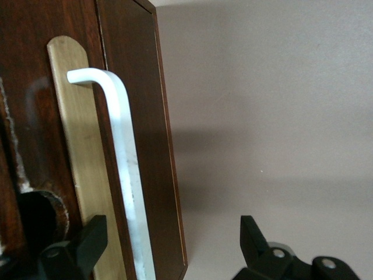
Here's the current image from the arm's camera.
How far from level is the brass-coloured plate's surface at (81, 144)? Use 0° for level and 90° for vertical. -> 88 degrees
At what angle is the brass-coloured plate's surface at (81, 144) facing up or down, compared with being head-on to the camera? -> Up by 6 degrees
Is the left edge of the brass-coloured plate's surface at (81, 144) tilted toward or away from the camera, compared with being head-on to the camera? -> Toward the camera
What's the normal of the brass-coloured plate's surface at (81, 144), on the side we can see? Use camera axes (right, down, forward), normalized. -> (0.93, -0.08, -0.36)
